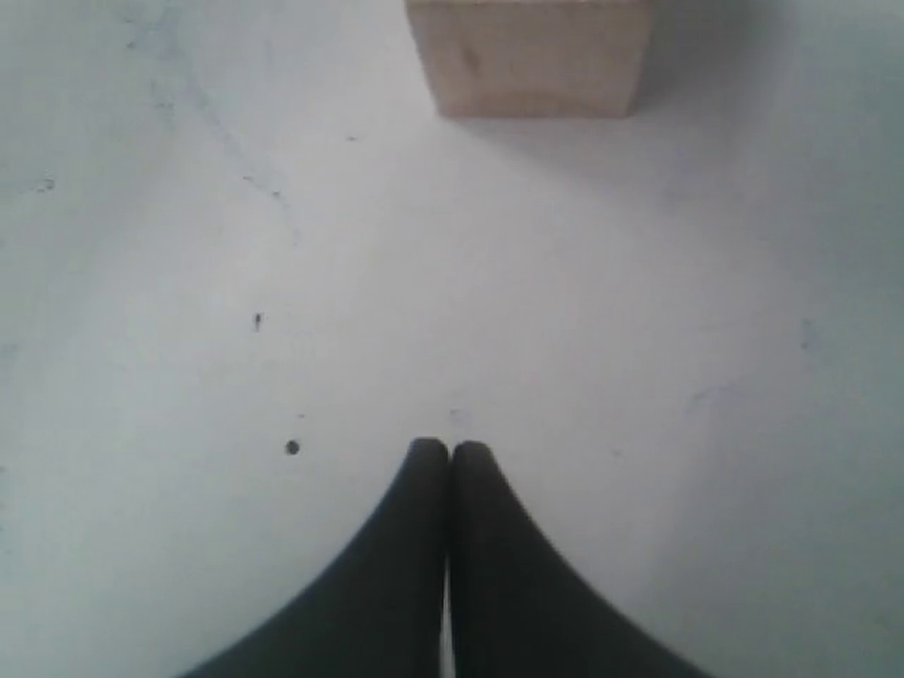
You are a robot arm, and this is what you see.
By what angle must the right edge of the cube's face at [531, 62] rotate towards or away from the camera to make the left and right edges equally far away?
turn it away from the camera by 6 degrees

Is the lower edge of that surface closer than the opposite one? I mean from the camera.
no

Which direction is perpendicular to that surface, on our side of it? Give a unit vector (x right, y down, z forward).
x=-0.09, y=0.99, z=-0.14

